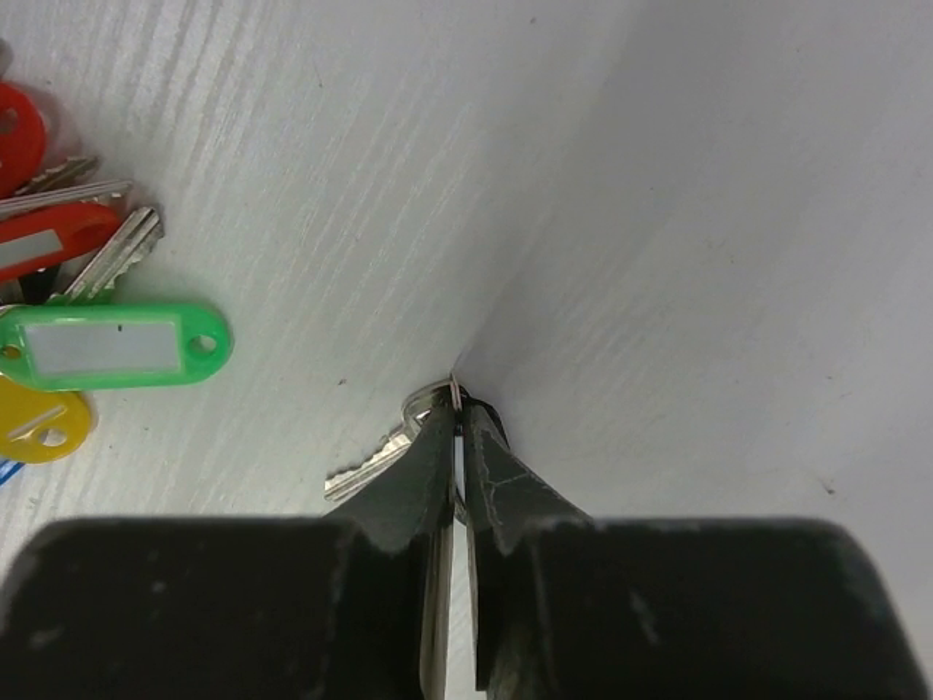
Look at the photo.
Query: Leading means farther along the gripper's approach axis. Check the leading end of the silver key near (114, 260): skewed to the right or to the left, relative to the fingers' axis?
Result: right
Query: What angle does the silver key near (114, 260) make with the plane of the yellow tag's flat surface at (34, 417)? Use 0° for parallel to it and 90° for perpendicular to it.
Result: 1 degree
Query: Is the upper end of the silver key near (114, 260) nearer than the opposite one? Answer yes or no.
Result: yes
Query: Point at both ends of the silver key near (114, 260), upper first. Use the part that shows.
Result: (159, 214) and (68, 309)
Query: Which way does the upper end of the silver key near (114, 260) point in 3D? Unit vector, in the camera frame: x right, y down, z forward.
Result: x=0.73, y=-0.67, z=-0.10
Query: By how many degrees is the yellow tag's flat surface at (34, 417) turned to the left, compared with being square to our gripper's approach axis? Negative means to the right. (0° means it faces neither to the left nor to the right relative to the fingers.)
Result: -22
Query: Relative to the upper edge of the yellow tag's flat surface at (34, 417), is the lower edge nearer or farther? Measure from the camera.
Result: farther
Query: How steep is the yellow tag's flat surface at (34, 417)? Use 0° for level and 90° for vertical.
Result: 18 degrees
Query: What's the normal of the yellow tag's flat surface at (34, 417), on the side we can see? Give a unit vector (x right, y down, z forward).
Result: x=0.37, y=0.53, z=-0.77
